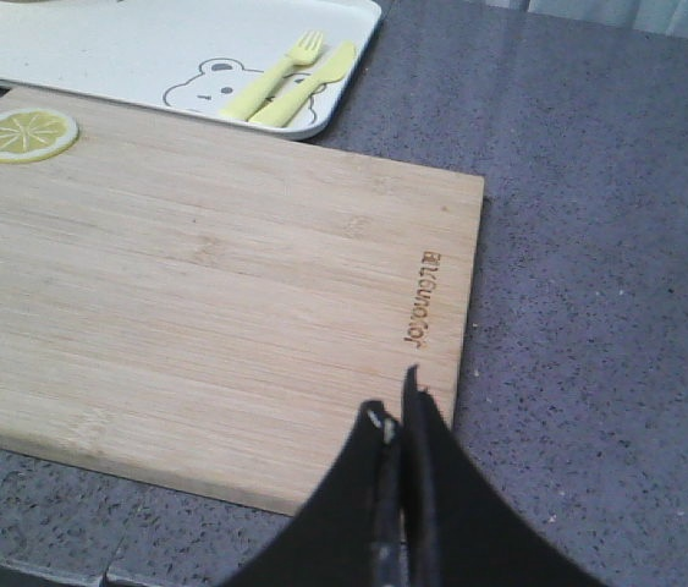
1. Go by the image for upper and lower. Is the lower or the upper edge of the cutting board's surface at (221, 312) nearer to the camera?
Lower
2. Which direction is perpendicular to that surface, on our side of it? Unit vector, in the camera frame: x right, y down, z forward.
x=0.05, y=-0.69, z=-0.73
